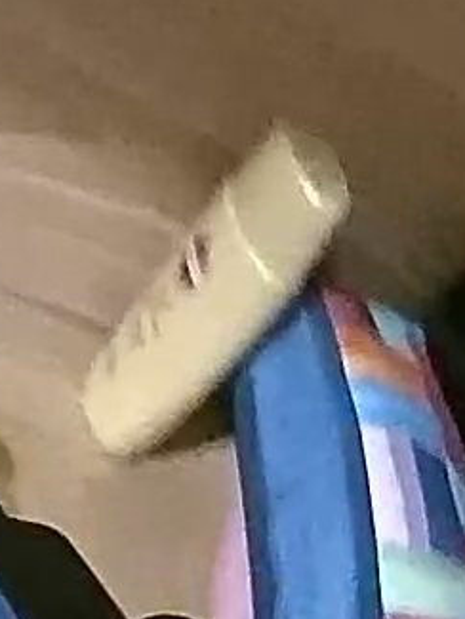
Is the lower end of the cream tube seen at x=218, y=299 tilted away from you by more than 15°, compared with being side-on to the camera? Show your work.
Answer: Ends: lower x=99, y=446; upper x=327, y=143
Axis, upper to lower (right, down, forward): (-0.57, 0.68, 0.47)
Result: Yes.
